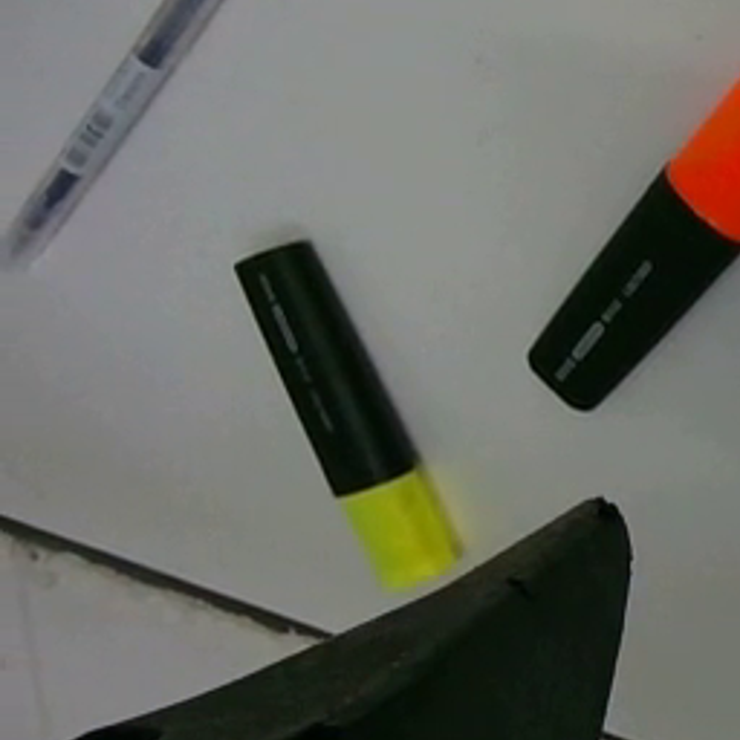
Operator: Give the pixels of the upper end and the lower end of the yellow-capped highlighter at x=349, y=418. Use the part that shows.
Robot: x=266, y=252 and x=429, y=577
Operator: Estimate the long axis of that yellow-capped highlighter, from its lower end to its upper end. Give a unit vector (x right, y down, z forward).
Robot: (-0.41, -0.91, -0.03)
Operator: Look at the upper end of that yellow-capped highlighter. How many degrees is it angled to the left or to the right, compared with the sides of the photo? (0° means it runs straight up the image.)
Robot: left by 27°
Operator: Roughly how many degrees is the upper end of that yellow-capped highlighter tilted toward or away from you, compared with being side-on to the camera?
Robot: toward by 3°
